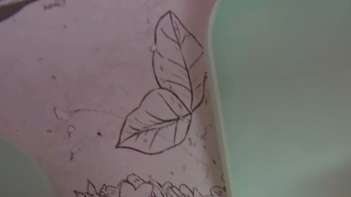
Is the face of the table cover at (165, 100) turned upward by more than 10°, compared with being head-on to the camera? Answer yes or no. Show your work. Normal (right, down, forward): (0.22, -0.31, -0.92)
Result: Yes
